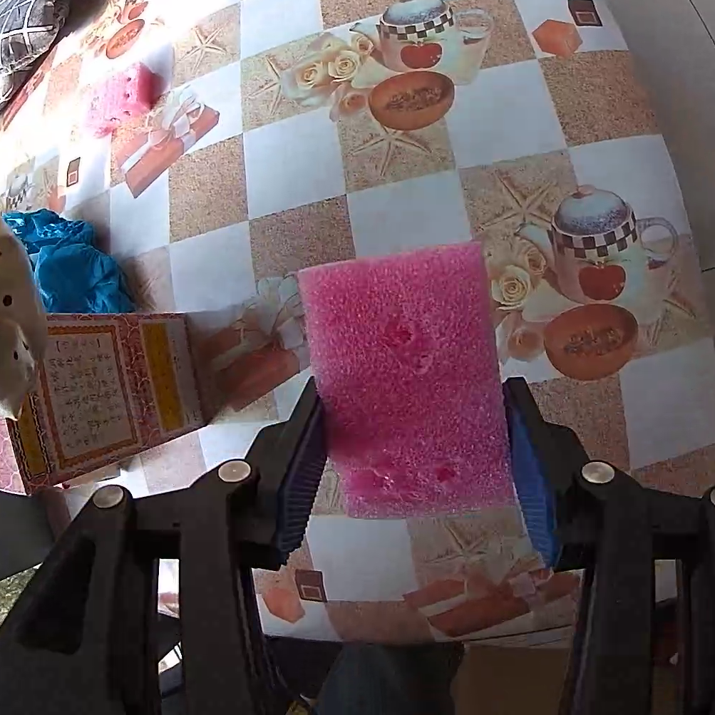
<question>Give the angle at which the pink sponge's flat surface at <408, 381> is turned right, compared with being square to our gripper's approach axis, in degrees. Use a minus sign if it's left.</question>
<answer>-6</answer>
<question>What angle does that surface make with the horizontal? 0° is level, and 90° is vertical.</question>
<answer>5 degrees</answer>
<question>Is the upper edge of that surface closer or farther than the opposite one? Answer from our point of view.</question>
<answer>closer</answer>
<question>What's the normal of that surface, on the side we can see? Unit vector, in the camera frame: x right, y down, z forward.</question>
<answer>[-0.23, 0.15, -0.96]</answer>
